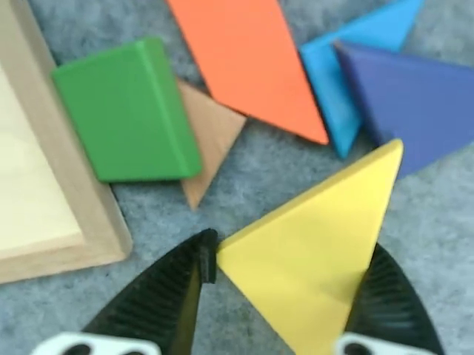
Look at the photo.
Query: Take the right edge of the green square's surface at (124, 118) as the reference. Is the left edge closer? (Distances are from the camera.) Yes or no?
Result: no
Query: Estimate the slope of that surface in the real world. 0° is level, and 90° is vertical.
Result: 21°
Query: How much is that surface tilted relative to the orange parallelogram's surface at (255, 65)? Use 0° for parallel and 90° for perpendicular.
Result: 20°
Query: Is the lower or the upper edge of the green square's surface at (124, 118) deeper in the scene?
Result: lower
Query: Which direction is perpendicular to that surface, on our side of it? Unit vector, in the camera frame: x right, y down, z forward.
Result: (-0.40, 0.45, -0.80)
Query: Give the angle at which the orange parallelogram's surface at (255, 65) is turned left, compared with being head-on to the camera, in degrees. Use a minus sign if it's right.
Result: 1
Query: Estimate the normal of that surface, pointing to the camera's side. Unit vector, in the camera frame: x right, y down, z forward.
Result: (-0.08, 0.39, -0.92)
